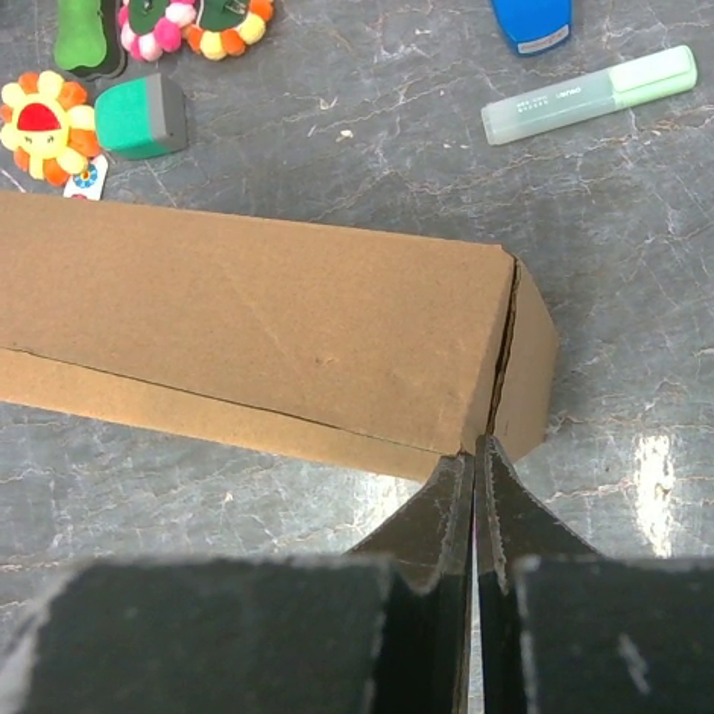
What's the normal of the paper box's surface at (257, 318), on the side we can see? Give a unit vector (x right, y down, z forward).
x=-0.26, y=-0.52, z=-0.81
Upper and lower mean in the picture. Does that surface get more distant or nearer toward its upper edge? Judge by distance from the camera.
more distant
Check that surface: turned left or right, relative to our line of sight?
left
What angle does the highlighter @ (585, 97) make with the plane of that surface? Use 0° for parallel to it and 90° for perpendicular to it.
11 degrees
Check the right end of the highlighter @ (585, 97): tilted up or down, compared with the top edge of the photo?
up
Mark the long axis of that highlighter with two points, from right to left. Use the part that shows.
(696, 64) and (484, 129)
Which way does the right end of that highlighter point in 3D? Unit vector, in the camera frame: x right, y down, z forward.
x=0.89, y=-0.23, z=-0.39
